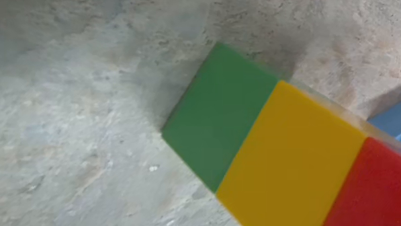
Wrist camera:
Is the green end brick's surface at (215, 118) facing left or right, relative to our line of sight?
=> left
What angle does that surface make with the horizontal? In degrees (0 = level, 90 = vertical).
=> 85°
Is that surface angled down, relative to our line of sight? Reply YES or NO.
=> NO
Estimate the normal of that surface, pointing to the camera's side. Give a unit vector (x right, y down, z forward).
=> x=-0.77, y=-0.29, z=-0.57
